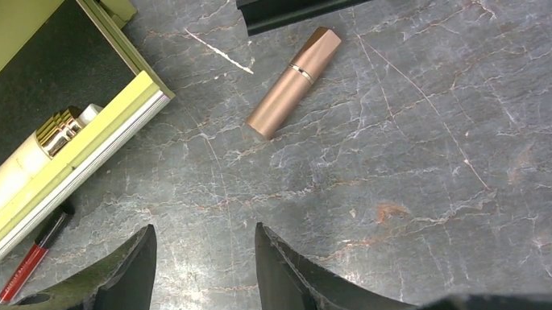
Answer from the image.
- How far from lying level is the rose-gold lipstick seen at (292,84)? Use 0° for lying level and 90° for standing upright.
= 3°.
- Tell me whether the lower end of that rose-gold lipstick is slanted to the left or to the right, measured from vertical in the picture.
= Left.
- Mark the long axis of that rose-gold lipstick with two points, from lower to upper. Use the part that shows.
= (257,131) and (332,31)
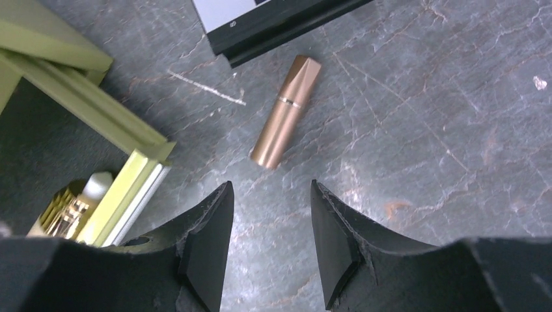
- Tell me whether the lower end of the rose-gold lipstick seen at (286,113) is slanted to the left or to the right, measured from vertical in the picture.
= Left.
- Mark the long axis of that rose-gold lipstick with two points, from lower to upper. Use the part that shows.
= (263,166) and (310,57)
